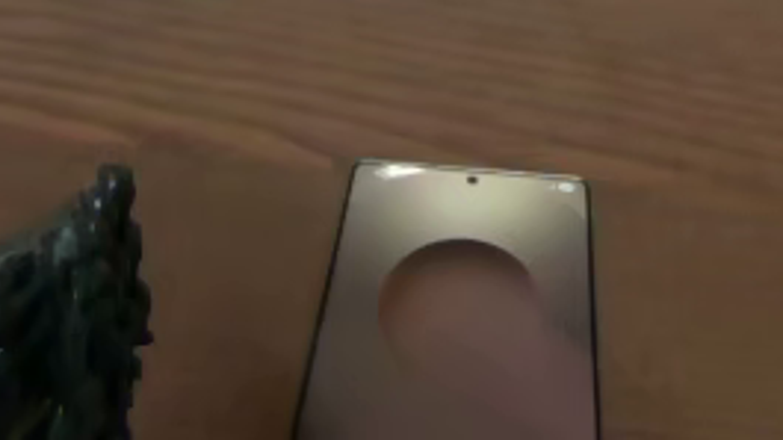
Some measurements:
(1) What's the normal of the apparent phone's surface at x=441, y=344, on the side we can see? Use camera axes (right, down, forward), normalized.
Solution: (0.05, -0.60, -0.79)
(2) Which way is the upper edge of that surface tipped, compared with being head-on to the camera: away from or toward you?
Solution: Away.
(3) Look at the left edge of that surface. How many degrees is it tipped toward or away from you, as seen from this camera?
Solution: 5 degrees toward.
